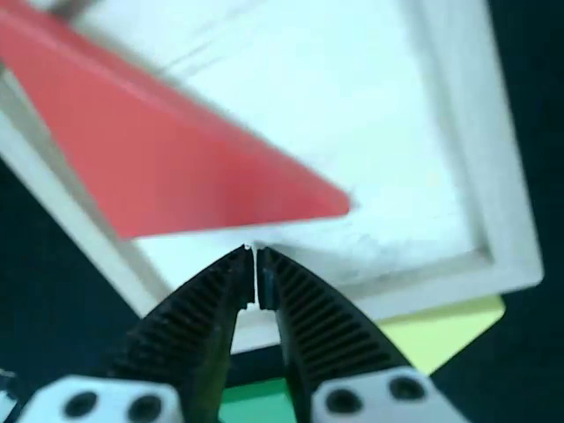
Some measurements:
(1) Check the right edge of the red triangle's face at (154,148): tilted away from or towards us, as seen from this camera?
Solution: towards
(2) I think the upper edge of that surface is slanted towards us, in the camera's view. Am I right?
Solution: yes
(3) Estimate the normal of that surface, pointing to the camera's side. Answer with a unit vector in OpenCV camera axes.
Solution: x=-0.09, y=0.58, z=-0.81
